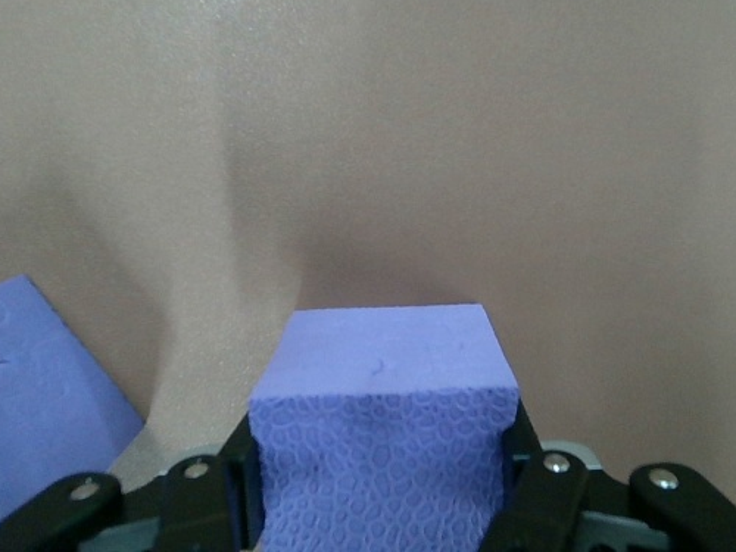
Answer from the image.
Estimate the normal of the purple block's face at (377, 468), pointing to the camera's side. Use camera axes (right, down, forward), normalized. x=-0.01, y=0.16, z=-0.99
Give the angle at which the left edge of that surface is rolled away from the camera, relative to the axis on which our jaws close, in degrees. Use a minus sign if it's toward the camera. -5
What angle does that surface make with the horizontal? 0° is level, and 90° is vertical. 6 deg
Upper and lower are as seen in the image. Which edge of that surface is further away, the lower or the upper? lower
